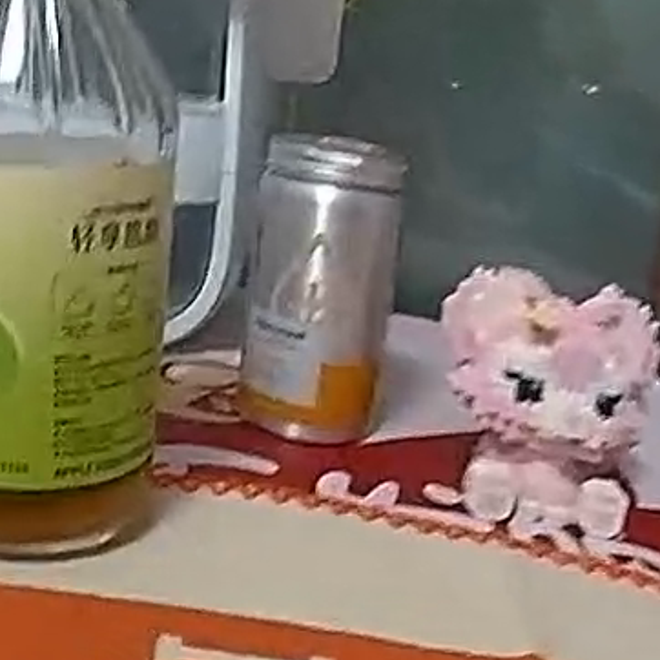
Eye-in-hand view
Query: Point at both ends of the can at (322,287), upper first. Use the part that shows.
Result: (341,136) and (300,439)
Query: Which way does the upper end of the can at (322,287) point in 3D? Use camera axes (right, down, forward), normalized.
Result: (0.16, -0.97, -0.20)
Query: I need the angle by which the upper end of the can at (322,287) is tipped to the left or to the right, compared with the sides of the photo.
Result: 8° to the right
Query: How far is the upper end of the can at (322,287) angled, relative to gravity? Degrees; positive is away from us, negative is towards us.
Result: 6
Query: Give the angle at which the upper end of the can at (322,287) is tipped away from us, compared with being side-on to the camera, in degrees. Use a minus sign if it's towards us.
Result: -9
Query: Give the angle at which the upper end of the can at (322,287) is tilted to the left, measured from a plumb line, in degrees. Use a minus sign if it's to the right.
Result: 0
